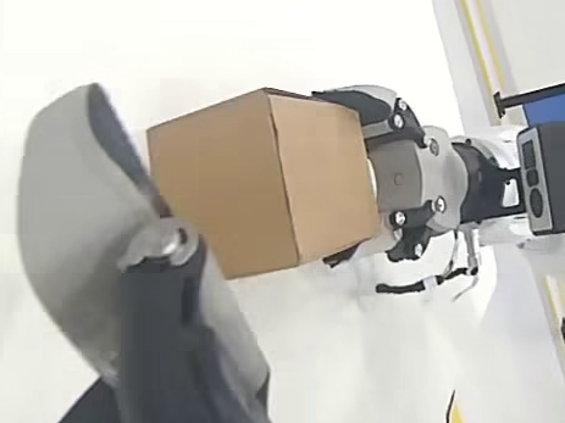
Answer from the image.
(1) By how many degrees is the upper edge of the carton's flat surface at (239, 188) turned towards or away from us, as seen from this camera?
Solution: towards us by 7 deg
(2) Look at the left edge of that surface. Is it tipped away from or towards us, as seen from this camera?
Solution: away from us
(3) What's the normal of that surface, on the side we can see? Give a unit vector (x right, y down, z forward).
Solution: (-0.47, 0.15, -0.87)
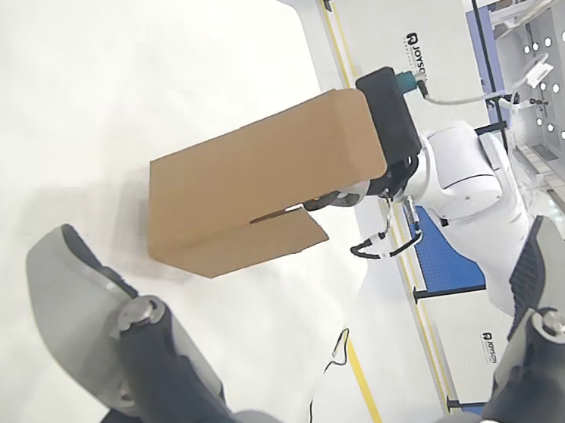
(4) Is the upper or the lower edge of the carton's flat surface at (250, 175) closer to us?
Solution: the lower edge
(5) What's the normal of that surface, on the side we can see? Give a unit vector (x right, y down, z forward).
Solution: (-0.46, -0.17, -0.87)
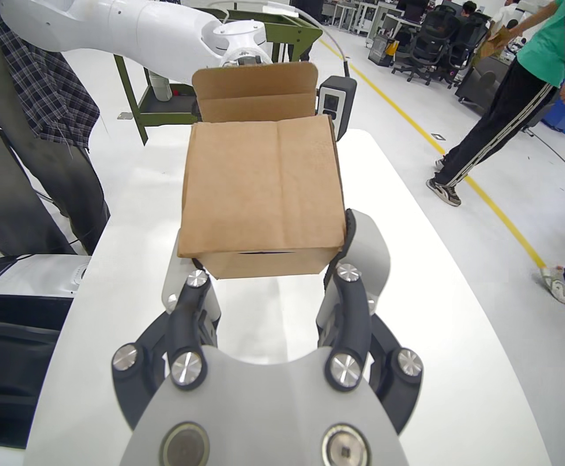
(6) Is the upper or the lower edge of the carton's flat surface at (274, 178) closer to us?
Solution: the lower edge
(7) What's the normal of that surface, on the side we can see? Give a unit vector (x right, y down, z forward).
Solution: (0.01, -0.23, -0.97)
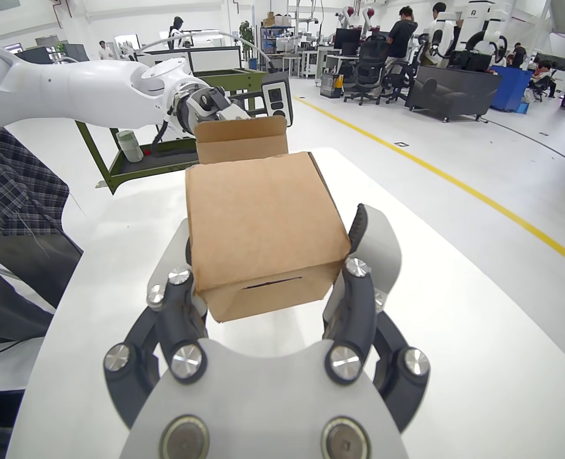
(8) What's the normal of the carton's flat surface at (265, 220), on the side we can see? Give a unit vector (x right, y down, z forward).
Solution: (0.06, -0.47, -0.88)
